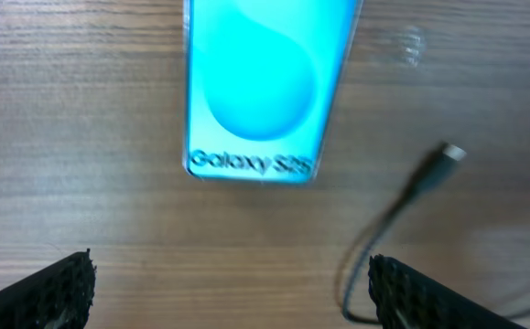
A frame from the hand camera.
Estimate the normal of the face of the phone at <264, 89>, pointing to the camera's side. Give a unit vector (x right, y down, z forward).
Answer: x=0.15, y=0.46, z=-0.88
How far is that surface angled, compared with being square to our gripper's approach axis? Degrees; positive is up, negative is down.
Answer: -1
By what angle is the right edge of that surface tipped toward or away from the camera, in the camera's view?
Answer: 9 deg away.
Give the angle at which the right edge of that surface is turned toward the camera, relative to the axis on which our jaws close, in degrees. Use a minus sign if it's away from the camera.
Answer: -4
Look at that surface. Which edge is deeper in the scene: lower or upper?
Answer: Lower.
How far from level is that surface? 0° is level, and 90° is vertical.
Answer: 2 deg.
